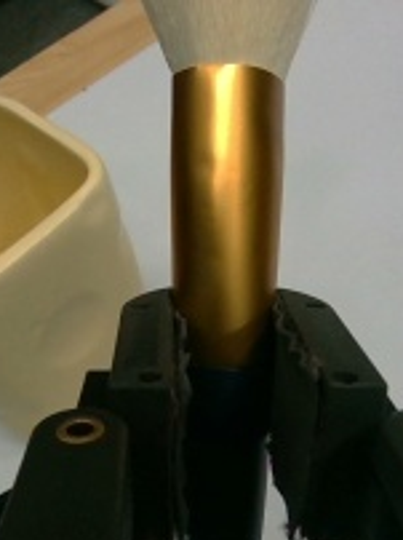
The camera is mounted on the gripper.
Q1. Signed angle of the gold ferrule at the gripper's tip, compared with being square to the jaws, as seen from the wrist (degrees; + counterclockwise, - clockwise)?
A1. 0

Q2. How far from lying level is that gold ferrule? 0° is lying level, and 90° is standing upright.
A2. 47 degrees

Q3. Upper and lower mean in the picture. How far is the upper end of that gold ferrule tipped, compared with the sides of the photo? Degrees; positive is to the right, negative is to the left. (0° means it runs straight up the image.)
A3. 1

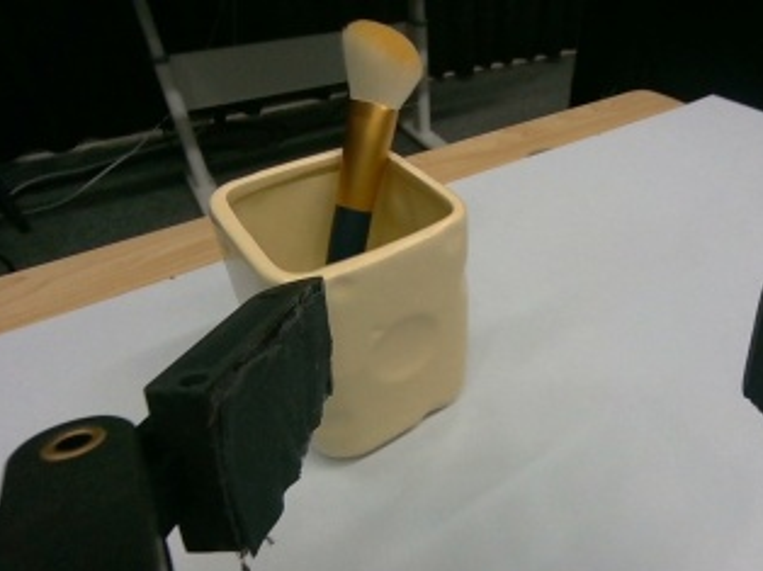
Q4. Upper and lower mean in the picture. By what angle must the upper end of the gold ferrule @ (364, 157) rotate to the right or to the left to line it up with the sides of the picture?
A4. Turn it 11 degrees left

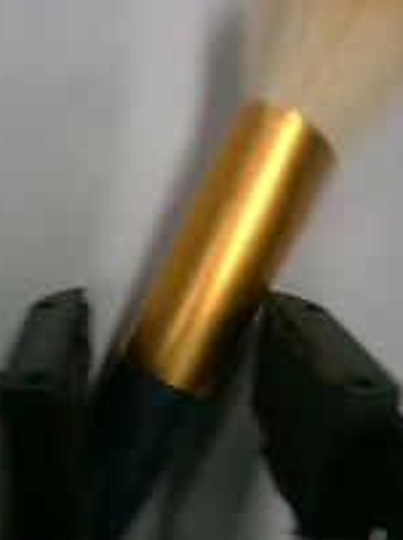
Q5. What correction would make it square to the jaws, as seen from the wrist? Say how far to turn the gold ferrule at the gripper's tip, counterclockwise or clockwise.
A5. Turn it 27 degrees CCW

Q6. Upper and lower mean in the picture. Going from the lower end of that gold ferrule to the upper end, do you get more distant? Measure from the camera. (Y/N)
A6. Y

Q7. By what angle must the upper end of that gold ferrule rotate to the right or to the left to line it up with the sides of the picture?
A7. Turn it 26 degrees left

